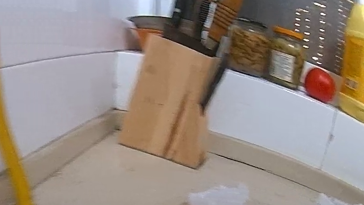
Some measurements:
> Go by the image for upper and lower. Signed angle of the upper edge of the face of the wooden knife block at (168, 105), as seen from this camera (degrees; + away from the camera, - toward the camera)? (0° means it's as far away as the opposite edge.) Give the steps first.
Normal (right, down, forward): (-0.30, 0.14, -0.94)
Result: -9
